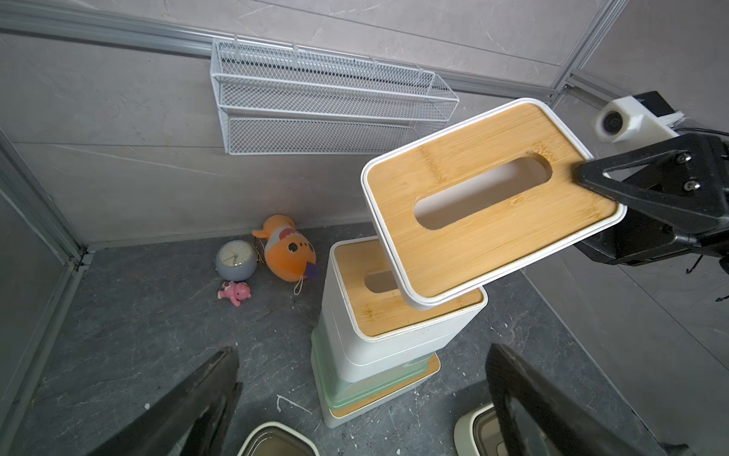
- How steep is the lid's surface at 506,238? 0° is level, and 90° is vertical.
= 31°
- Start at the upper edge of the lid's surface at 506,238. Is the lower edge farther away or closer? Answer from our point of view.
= closer
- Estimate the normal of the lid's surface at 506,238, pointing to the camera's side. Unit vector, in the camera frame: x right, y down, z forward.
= [-0.11, -0.34, -0.94]
